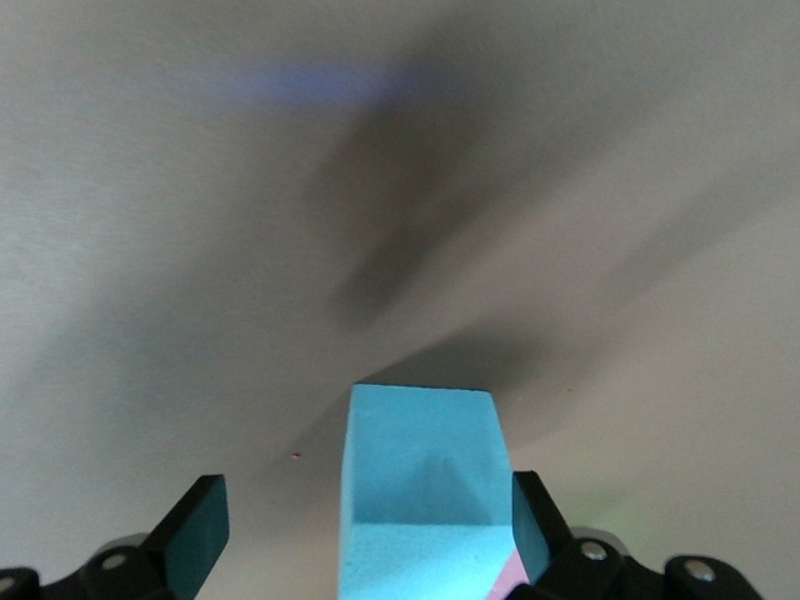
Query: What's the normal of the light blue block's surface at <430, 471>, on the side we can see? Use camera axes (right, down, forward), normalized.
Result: x=0.13, y=-0.81, z=-0.57
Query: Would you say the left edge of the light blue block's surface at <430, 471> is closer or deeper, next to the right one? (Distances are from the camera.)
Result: closer
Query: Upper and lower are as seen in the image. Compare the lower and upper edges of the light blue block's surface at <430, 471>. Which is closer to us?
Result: lower
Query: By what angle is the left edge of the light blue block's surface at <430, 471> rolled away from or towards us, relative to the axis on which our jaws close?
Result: 8° towards
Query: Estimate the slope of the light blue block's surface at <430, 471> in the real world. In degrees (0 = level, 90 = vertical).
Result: 89°
